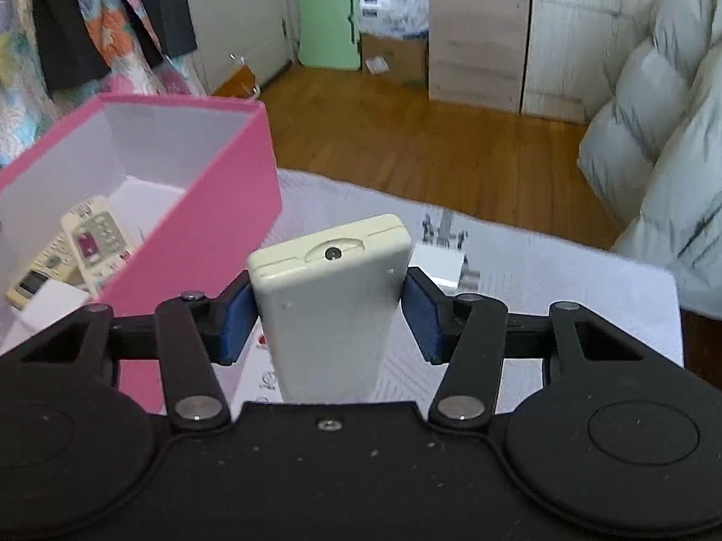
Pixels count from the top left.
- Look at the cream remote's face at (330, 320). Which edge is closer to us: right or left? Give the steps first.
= Normal (right, down, forward): x=0.33, y=0.67, z=-0.67
Result: left
